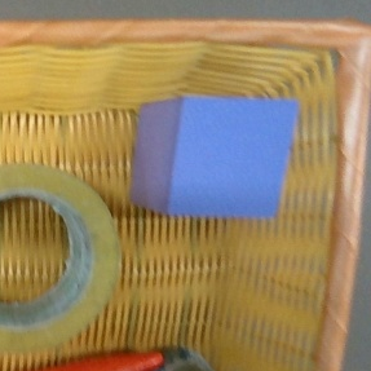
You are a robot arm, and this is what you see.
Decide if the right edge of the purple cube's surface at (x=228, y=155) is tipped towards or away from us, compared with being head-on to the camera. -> away
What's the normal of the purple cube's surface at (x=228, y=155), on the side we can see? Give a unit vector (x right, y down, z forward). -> [0.39, 0.07, -0.92]
